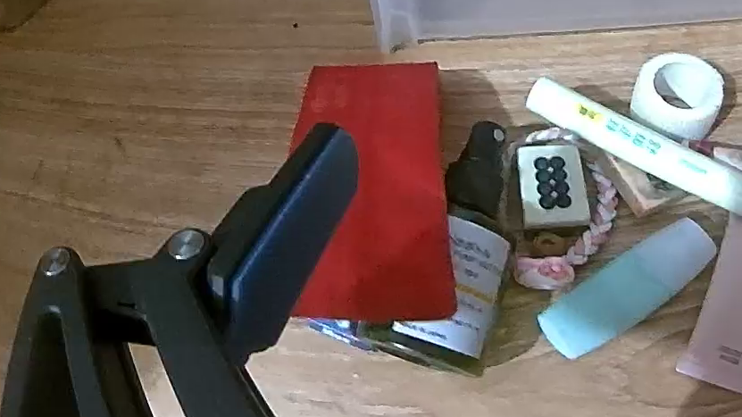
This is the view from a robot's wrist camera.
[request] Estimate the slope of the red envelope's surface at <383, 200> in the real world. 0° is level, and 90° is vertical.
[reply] 14°
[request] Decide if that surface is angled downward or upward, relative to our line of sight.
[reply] Upward
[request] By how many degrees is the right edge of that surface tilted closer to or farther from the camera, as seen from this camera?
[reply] Closer to the camera by 11°
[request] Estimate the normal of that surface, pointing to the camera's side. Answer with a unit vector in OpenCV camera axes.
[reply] x=-0.17, y=-0.61, z=-0.78
